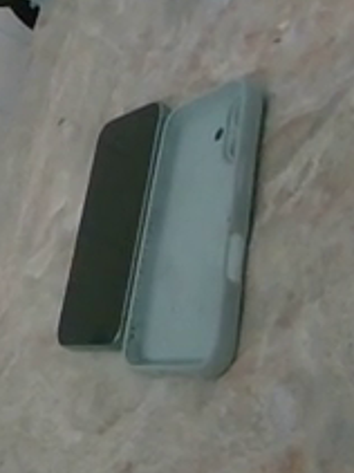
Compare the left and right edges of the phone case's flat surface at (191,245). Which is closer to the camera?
right

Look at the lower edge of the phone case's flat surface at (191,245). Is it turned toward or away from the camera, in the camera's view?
toward

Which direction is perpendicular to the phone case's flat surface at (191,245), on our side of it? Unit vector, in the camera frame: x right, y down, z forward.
x=-0.80, y=-0.34, z=-0.50

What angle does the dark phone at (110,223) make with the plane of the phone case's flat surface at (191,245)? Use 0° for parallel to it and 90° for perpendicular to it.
1°

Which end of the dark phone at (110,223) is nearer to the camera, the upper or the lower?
lower

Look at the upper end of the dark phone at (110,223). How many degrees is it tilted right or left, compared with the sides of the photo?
right by 11°

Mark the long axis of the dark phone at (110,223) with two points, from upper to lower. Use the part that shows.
(134,98) and (84,353)

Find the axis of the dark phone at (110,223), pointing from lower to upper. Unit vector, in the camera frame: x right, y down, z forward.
x=0.18, y=-0.93, z=0.31

